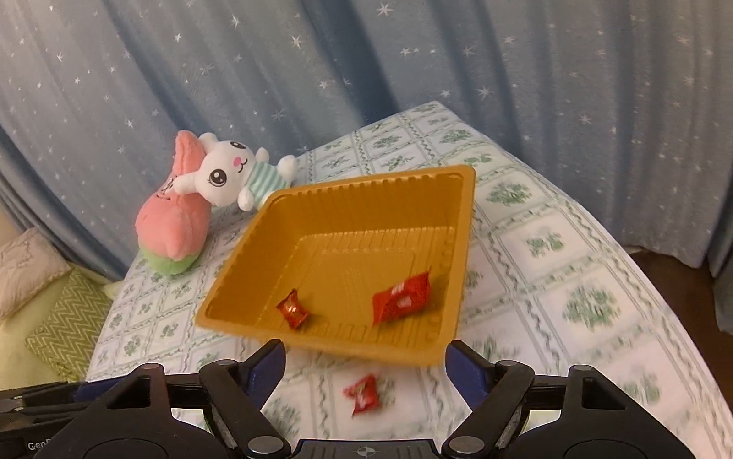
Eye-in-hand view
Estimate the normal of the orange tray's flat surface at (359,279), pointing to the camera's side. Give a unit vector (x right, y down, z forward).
[-0.36, -0.70, -0.61]
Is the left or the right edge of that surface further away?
The left edge.
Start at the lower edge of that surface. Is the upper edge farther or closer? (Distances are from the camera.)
Farther.
